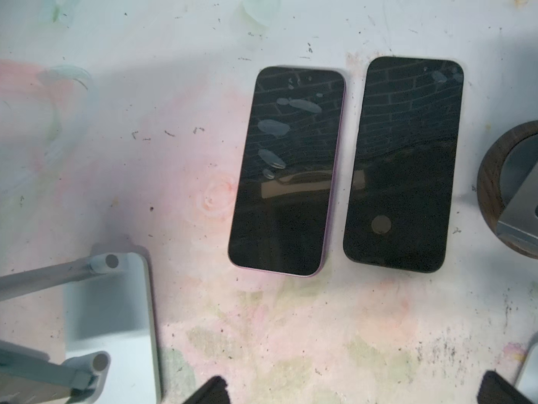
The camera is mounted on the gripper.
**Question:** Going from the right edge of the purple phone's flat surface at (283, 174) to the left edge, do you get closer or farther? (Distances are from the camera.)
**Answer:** farther

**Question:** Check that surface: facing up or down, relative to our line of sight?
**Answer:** up

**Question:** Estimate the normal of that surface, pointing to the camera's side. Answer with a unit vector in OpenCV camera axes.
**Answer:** (-0.37, -0.23, -0.90)

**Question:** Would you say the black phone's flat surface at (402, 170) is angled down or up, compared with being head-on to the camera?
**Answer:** up

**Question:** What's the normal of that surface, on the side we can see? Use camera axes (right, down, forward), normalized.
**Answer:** (-0.39, -0.23, -0.89)

